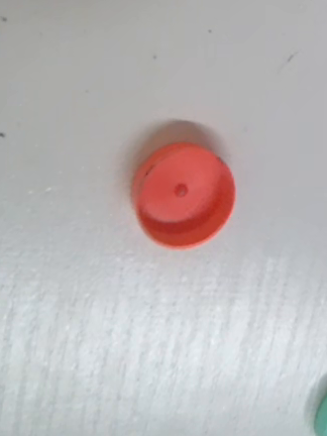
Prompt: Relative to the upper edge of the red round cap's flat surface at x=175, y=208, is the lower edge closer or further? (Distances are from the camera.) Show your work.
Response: Normal (right, down, forward): [0.26, 0.35, -0.90]
Result: further

